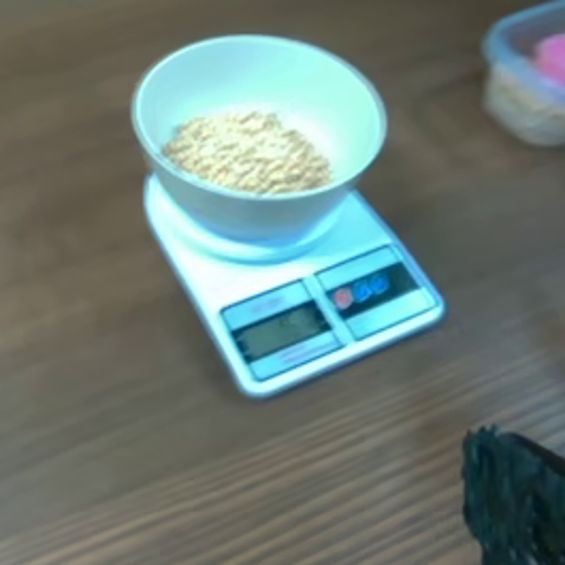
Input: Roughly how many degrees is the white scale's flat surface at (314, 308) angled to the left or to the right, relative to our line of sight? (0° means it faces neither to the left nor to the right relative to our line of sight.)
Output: Right by 14°.
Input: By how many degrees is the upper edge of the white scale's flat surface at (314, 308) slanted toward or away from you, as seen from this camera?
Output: Away by 28°.
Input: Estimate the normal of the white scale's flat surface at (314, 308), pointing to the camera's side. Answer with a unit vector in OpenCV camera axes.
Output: [0.18, -0.48, -0.86]
